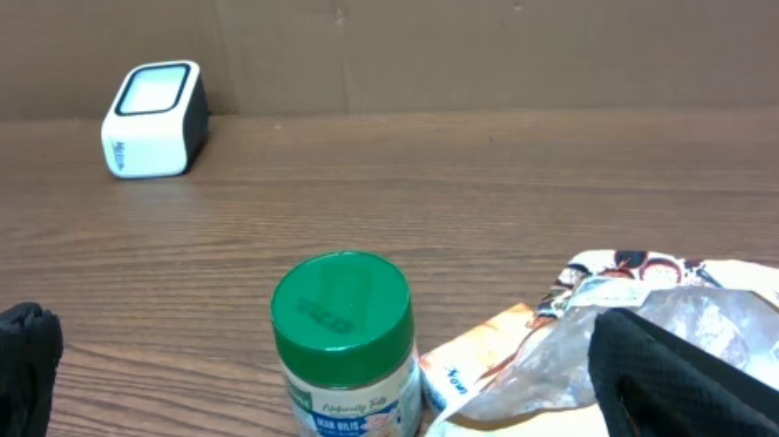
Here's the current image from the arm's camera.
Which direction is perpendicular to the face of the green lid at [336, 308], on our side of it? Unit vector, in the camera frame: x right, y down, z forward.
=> x=-0.11, y=-0.80, z=-0.60
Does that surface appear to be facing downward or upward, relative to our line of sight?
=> Upward.
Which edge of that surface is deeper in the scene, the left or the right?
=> The left edge.
